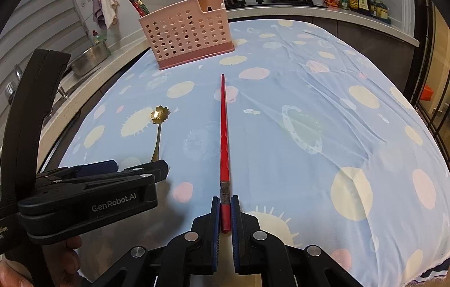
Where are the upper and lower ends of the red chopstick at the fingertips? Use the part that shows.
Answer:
column 222, row 74 and column 226, row 233
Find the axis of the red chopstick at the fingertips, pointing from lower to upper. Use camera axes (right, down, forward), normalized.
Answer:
x=-0.02, y=-0.72, z=0.70
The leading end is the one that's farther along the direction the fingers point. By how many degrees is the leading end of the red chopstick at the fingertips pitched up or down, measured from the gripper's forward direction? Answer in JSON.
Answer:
{"direction": "up", "degrees": 36}
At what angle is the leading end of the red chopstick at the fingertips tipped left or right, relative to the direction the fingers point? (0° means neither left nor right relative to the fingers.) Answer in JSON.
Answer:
{"direction": "left", "degrees": 2}
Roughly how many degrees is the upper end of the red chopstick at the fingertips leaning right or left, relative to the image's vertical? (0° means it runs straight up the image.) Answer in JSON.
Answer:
{"direction": "left", "degrees": 1}
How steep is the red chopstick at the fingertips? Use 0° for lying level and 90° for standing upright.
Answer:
2°.
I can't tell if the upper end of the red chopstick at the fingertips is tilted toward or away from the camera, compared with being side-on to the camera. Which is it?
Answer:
Away.
